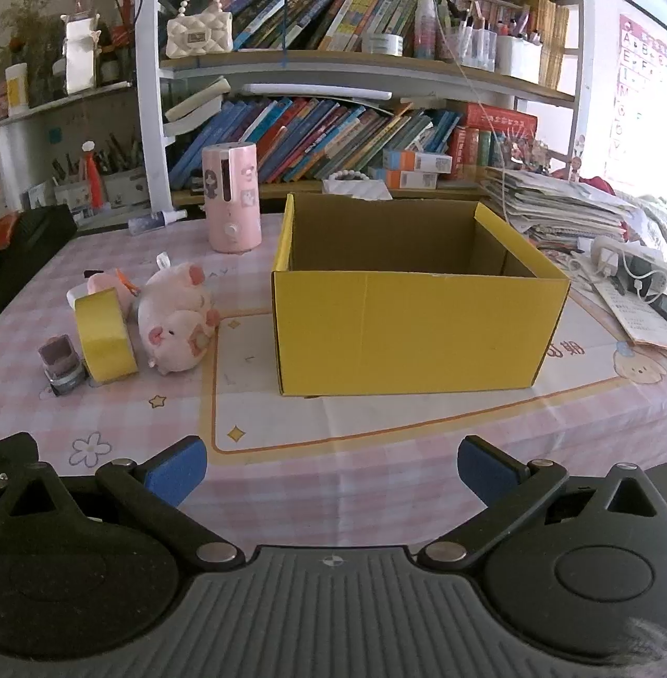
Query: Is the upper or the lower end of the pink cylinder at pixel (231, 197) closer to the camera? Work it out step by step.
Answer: Ends: upper (229, 142); lower (235, 253)
Axis, lower to upper (right, down, forward): [0.04, -0.81, -0.58]
Result: The upper end
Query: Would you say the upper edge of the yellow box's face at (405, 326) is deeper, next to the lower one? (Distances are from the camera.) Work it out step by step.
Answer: Normal (right, down, forward): [0.05, 0.59, -0.81]
Result: No
